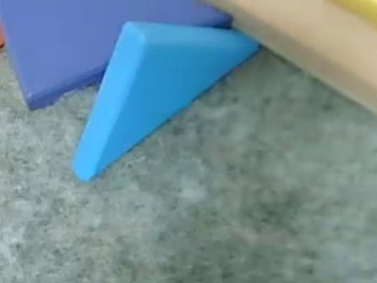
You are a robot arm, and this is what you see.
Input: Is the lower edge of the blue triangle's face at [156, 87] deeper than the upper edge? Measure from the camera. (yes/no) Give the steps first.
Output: Normal (right, down, forward): [0.59, 0.63, -0.51]
Result: Yes
